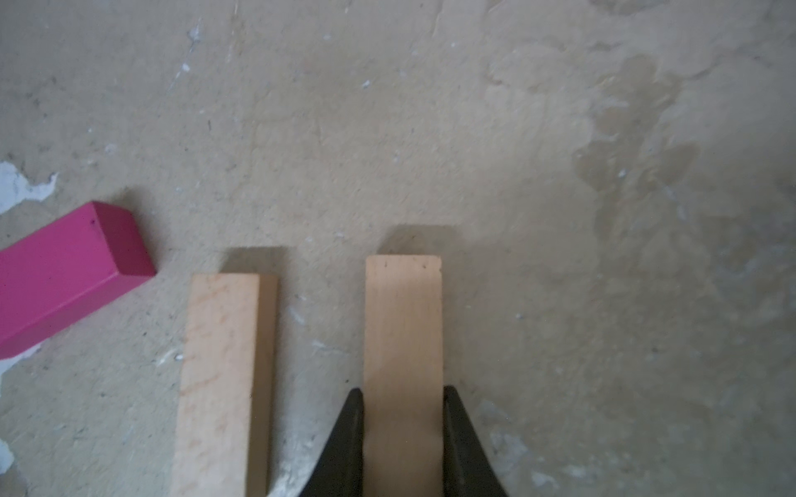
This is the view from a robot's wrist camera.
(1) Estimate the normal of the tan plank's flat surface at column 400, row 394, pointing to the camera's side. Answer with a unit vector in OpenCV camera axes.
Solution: [0.02, -0.20, -0.98]
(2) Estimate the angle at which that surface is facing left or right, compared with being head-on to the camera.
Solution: 1 deg right
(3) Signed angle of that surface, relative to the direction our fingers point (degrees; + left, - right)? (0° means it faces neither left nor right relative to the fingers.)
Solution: 0
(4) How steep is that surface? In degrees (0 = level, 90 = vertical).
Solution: 5 deg
